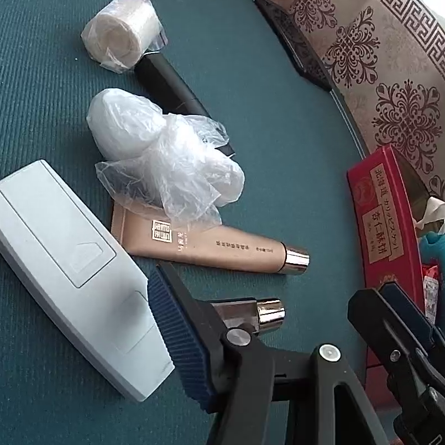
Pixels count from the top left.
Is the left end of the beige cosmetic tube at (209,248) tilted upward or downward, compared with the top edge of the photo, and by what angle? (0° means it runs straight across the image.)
Up by 7 degrees
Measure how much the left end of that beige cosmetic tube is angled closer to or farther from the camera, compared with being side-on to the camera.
Closer by 35 degrees
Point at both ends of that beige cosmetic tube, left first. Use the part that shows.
(108,234) and (309,259)
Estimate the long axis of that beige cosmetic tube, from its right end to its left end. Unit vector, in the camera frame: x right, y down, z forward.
x=-0.82, y=-0.14, z=-0.55
